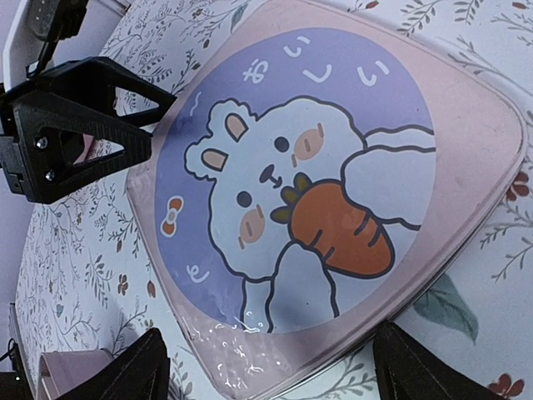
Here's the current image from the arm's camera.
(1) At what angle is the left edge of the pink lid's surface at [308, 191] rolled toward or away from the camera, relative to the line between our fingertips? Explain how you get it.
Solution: Normal (right, down, forward): [-0.53, -0.22, -0.82]
Line between the fingertips: [1.00, -0.02, -0.01]
Result: 31 deg away from the camera
